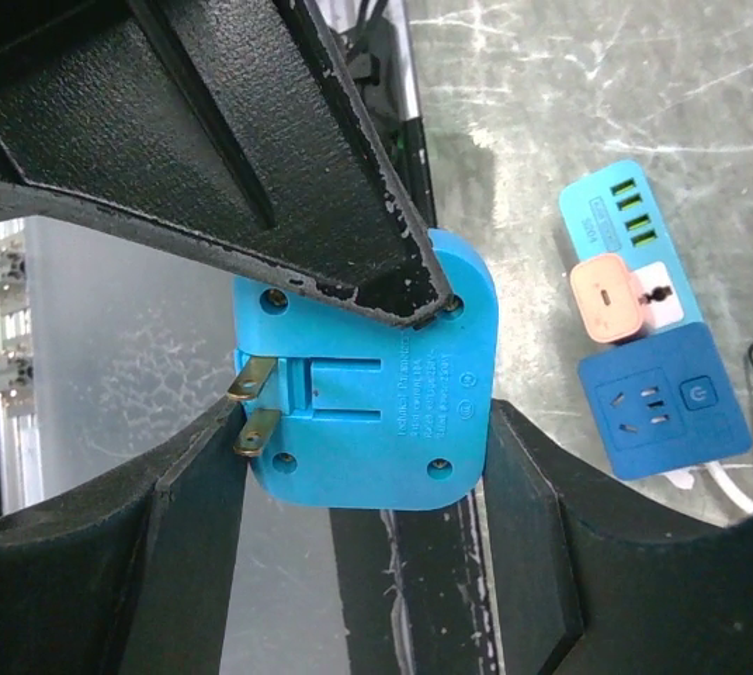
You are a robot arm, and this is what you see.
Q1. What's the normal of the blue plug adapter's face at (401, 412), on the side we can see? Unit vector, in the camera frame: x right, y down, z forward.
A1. [-0.06, 0.41, -0.91]

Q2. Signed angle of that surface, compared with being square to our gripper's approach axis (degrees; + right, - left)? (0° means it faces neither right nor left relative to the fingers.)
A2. -1

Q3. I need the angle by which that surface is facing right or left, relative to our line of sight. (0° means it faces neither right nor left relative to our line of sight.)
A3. left by 1 degree

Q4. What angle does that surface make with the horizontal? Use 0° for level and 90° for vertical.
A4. 37 degrees

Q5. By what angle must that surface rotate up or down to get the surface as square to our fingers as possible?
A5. turn it down by 26 degrees

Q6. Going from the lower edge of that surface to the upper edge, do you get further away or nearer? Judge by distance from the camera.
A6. nearer

